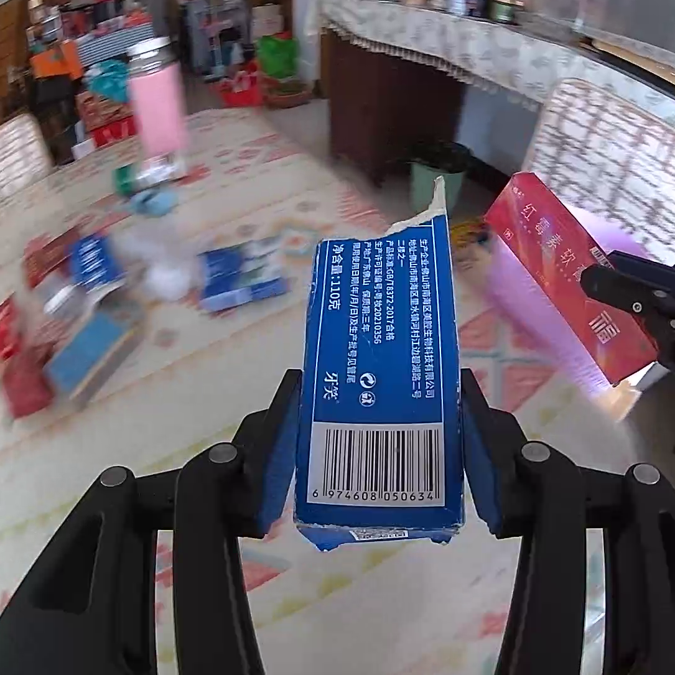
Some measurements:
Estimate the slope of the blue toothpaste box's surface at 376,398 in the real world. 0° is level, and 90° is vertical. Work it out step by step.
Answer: Normal (right, down, forward): x=-0.18, y=-0.41, z=-0.89
Up: x=-0.03, y=-0.57, z=-0.82
Result: 13 degrees
